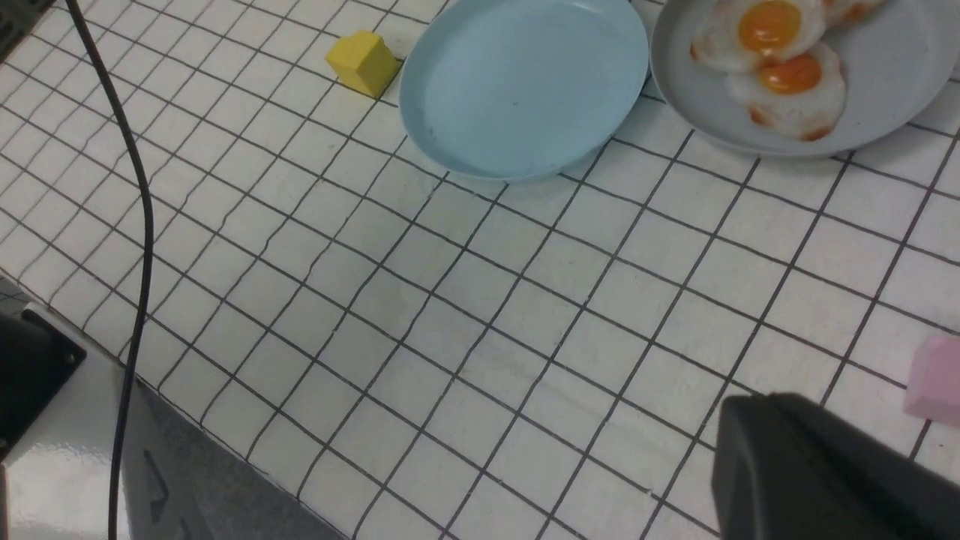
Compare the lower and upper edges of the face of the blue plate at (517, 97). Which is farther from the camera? Upper
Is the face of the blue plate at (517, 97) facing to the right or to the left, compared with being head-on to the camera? Left
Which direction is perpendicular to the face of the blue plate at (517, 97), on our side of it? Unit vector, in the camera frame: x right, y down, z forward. x=-0.27, y=-0.40, z=-0.88
